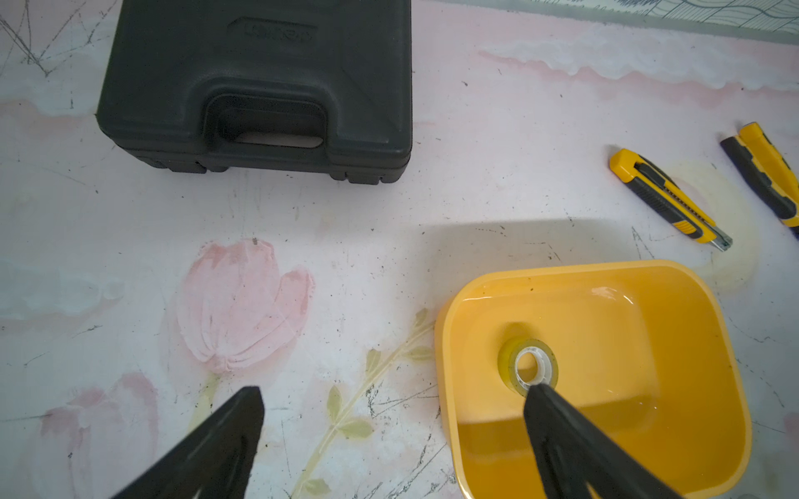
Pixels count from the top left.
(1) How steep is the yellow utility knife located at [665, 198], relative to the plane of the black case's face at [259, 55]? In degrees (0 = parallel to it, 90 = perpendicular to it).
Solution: 0 degrees
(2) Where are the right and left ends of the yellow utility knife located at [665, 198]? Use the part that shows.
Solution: [723, 251] and [616, 153]
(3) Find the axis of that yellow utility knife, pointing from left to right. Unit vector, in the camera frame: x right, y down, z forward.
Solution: [0.75, 0.66, 0.01]
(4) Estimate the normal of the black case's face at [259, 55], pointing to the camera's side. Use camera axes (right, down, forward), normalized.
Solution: [0.15, -0.16, -0.97]
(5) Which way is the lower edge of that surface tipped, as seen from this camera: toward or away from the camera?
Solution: Toward
